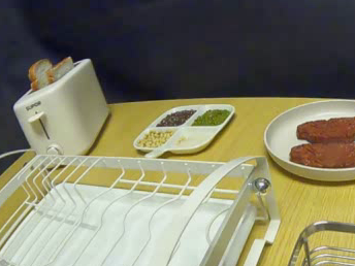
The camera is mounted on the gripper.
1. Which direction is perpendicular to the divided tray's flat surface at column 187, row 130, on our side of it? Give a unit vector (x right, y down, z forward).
x=-0.29, y=-0.85, z=-0.44
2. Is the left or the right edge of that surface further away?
The left edge
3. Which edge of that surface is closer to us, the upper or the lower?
The lower edge
